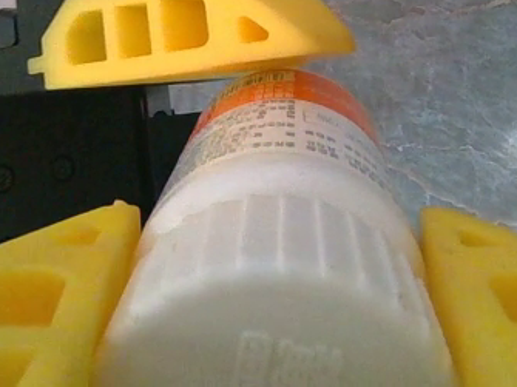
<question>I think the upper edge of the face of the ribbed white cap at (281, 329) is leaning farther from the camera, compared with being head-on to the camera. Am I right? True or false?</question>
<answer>False</answer>
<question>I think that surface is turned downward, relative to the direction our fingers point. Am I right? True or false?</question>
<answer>False</answer>
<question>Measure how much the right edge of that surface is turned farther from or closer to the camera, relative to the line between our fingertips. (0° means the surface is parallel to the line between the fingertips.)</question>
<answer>Closer to the camera by 3°</answer>
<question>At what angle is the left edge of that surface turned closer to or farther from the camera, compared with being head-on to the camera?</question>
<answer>Farther from the camera by 3°</answer>
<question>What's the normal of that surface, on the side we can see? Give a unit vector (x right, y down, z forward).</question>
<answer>x=-0.08, y=0.27, z=-0.96</answer>
